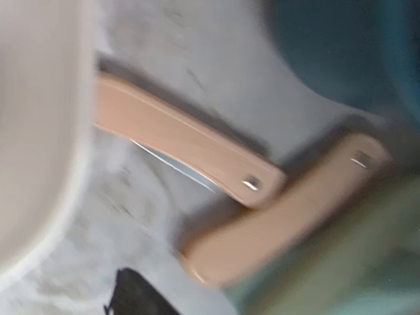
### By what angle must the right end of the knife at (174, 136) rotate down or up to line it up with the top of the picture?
turn it 30° up

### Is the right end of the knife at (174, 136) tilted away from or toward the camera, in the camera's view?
away

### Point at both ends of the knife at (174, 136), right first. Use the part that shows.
(276, 195) and (91, 89)

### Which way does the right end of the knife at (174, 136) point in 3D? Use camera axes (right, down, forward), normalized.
[0.71, 0.40, 0.58]

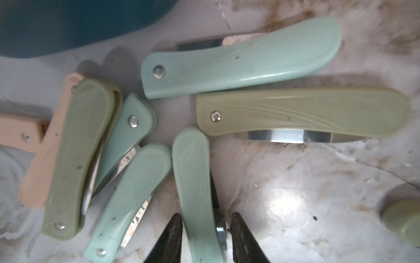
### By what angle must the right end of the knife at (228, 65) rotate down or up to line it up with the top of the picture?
turn it 10° down

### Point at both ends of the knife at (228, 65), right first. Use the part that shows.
(340, 45) and (141, 81)

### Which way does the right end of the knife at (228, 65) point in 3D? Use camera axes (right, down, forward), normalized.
[0.99, -0.11, -0.12]

